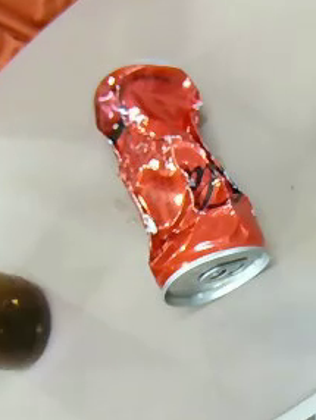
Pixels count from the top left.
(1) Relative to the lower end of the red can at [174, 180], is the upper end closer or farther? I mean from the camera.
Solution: Farther.
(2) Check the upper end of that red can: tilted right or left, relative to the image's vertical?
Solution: Left.
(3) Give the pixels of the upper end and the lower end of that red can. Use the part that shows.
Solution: [126, 65] and [225, 295]
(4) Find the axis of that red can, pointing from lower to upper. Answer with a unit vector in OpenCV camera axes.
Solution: x=-0.32, y=-0.78, z=0.54
